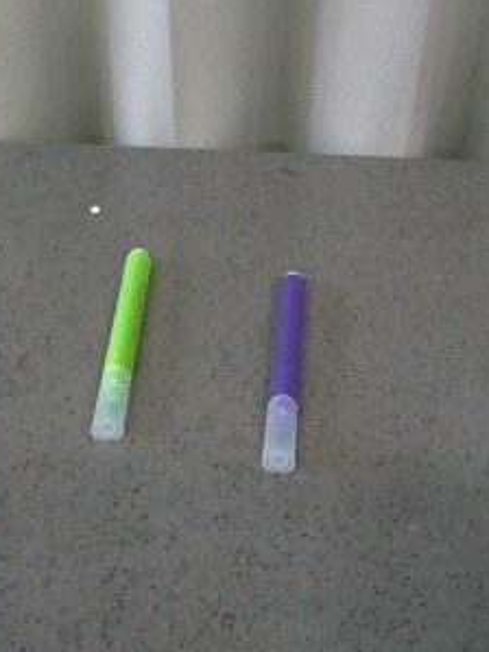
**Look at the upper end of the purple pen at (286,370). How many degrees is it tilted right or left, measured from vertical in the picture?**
right by 4 degrees

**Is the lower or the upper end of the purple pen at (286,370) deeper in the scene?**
upper

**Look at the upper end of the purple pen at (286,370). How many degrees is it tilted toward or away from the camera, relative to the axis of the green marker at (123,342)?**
away by 3 degrees

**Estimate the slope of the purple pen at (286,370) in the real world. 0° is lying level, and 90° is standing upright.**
1 degree

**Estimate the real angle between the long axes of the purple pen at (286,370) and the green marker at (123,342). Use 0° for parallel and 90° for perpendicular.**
5 degrees

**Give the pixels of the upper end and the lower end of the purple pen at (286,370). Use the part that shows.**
(293,273) and (278,472)

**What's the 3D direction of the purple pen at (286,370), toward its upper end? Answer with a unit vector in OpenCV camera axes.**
[0.10, -0.69, 0.72]

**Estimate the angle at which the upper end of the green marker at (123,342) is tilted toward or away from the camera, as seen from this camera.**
away by 41 degrees

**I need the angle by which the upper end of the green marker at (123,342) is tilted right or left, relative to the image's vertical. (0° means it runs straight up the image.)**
right by 11 degrees

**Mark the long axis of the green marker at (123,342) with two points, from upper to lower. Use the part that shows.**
(141,249) and (105,441)

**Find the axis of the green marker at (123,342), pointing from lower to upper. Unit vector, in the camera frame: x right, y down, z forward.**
[0.03, -0.74, 0.68]

